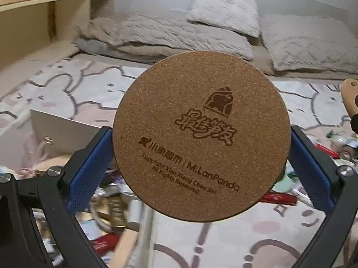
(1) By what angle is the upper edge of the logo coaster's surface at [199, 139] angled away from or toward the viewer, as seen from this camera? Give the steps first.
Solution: Normal (right, down, forward): x=-0.17, y=-0.19, z=-0.97
Result: 9 degrees away from the viewer
